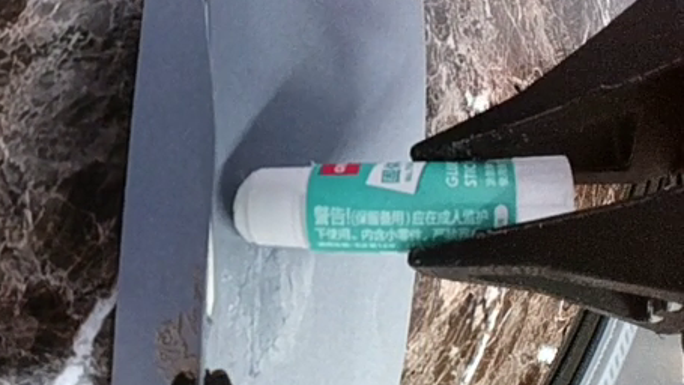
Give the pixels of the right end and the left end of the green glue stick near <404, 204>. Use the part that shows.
<573, 184> and <233, 216>

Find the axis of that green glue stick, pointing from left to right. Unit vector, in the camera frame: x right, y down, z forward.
x=0.97, y=-0.08, z=-0.23

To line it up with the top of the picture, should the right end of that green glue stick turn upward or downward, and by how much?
turn it 5° downward

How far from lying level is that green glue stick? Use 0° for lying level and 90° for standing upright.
53°

